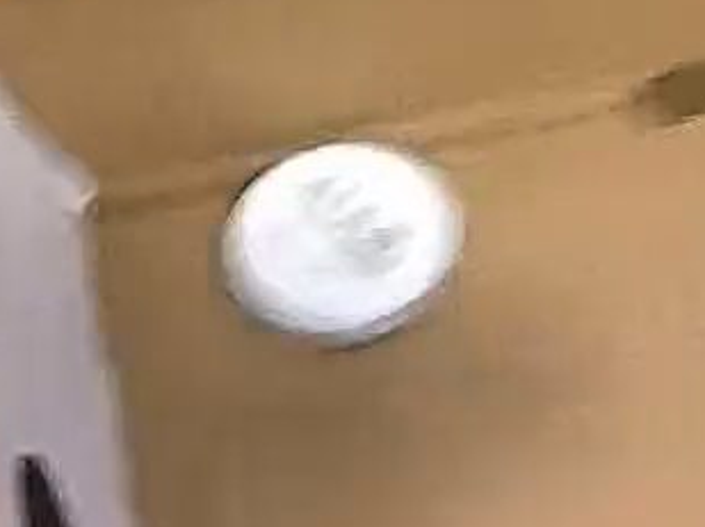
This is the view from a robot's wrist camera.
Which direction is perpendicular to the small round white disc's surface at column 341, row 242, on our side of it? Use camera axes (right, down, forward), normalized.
(-0.06, -0.50, -0.86)
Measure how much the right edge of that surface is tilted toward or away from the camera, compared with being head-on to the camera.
Toward by 4°
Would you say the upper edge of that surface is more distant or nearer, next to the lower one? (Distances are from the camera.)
More distant
